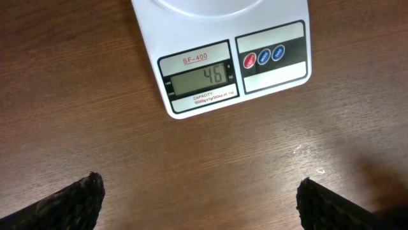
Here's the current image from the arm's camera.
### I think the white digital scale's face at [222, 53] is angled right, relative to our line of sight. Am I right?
Yep

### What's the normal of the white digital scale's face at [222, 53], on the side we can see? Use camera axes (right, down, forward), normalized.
x=0.13, y=0.33, z=-0.94

